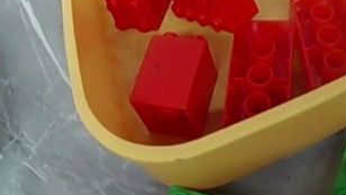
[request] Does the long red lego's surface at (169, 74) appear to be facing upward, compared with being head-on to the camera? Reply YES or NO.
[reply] YES
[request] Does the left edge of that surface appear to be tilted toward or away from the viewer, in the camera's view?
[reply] away
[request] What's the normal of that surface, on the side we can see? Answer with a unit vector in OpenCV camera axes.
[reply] [-0.29, -0.49, -0.82]
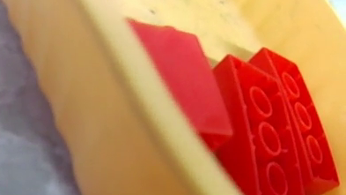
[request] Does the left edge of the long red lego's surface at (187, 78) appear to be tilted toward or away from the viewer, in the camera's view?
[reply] toward
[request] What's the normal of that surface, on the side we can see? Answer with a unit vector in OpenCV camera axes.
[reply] [0.46, -0.53, -0.71]
